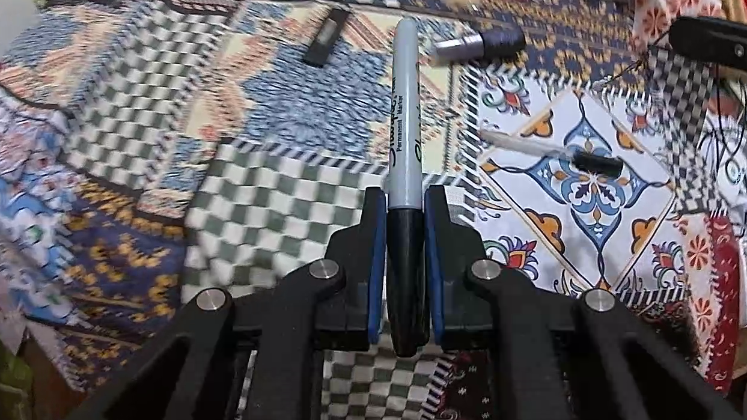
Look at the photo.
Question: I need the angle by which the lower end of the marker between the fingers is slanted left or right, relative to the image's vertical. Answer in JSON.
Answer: {"direction": "right", "degrees": 1}

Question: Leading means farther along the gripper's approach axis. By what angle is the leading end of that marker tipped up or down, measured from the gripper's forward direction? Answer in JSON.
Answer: {"direction": "up", "degrees": 40}

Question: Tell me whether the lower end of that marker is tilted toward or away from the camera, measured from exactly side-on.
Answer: Toward.

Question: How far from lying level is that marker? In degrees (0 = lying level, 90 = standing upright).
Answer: 1°.

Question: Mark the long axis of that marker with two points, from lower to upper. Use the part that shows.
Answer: (407, 356) and (404, 18)

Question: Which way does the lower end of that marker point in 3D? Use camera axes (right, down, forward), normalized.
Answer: x=-0.03, y=0.95, z=-0.32

